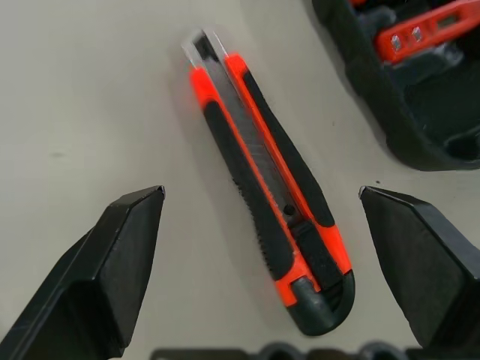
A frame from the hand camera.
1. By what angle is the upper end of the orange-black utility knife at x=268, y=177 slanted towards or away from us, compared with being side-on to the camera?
away from us by 6 degrees
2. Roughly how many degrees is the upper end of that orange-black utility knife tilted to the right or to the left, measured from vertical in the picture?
to the left by 26 degrees
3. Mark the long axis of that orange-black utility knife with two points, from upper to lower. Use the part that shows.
x=198, y=31 and x=340, y=326
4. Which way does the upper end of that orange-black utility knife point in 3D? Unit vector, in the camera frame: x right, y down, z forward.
(-0.42, -0.90, 0.11)
